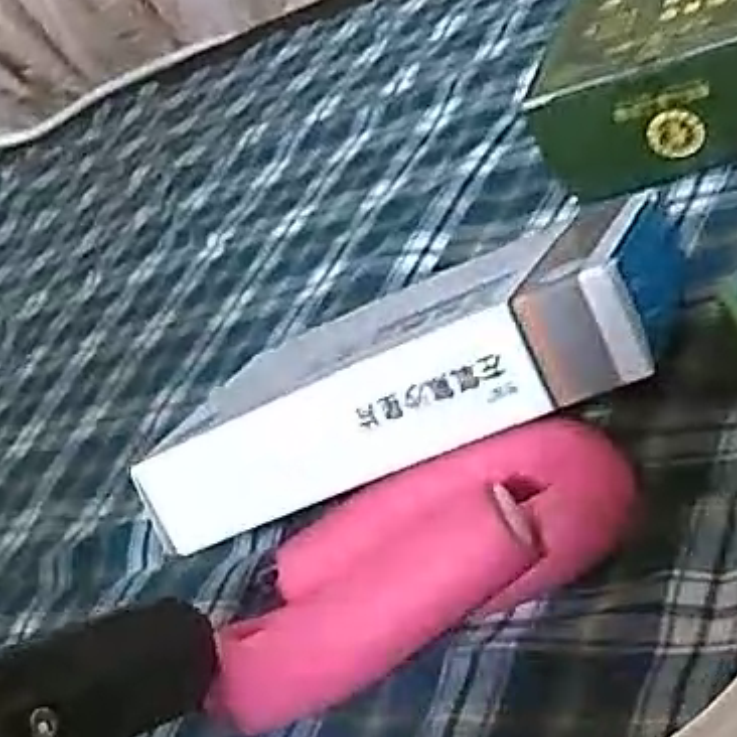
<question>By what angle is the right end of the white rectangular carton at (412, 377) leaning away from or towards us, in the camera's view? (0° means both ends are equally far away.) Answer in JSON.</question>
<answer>{"direction": "towards", "degrees": 22}</answer>
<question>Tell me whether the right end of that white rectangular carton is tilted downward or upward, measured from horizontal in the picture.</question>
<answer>up</answer>
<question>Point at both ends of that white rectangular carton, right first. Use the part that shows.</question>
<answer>(690, 262) and (142, 504)</answer>
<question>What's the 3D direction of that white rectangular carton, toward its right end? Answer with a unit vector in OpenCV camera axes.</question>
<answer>[0.85, -0.36, -0.39]</answer>
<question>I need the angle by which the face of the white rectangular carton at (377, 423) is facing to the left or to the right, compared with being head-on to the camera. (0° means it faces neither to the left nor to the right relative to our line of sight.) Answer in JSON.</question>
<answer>{"direction": "left", "degrees": 21}</answer>
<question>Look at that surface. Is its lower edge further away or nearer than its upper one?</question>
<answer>further away</answer>
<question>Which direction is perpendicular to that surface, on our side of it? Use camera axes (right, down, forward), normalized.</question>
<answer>[-0.35, 0.31, -0.88]</answer>
